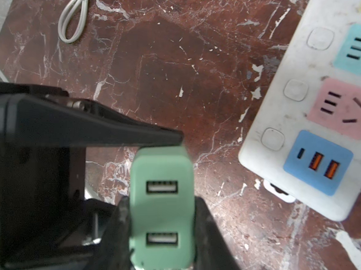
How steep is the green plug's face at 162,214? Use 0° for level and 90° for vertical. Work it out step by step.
Normal (right, down, forward): [0.11, 0.12, -0.99]
Up: [-0.41, 0.04, -0.91]
Result: 31 degrees
